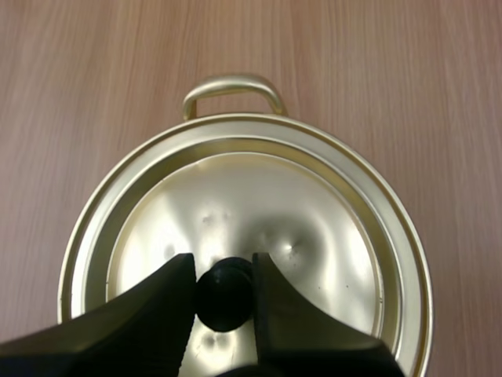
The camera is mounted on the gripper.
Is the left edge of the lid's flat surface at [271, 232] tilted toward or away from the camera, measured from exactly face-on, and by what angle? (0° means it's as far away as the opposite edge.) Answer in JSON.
{"direction": "away", "degrees": 6}
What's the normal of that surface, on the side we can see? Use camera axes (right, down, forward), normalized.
x=-0.17, y=-0.16, z=-0.97
